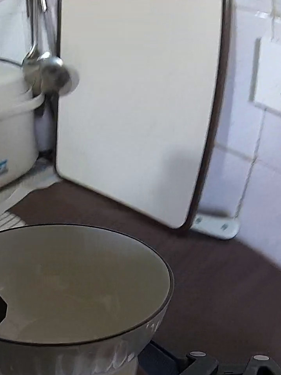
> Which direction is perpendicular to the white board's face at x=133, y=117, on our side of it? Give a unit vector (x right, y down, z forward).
[-0.53, 0.23, -0.81]
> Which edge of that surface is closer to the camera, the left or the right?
The right edge
